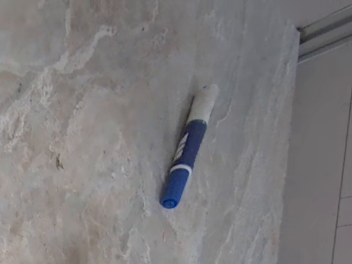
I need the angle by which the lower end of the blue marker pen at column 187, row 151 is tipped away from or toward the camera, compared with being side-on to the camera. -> toward the camera by 42 deg
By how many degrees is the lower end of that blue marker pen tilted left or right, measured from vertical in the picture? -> left by 19 deg
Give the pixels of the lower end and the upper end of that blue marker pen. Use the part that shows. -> column 167, row 208 and column 209, row 85
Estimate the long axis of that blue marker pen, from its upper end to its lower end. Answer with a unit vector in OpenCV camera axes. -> (-0.15, 0.72, -0.68)
